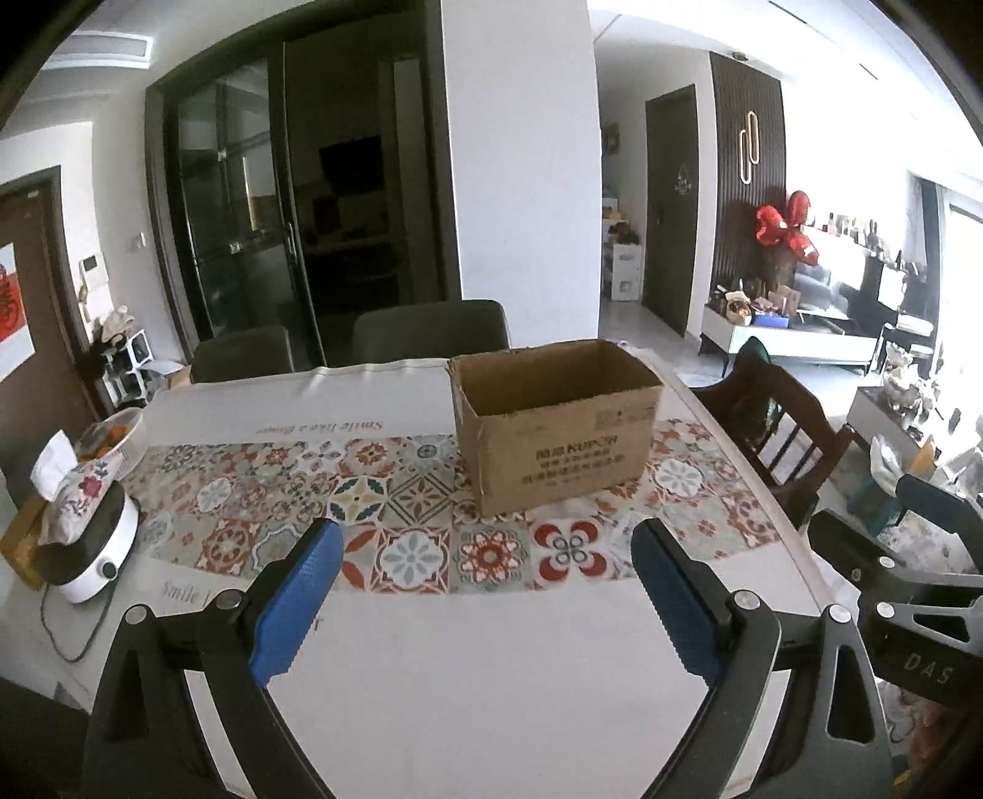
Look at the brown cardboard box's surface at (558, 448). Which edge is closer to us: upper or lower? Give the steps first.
Normal (right, down, forward): (0.24, 0.52, -0.82)
Result: upper
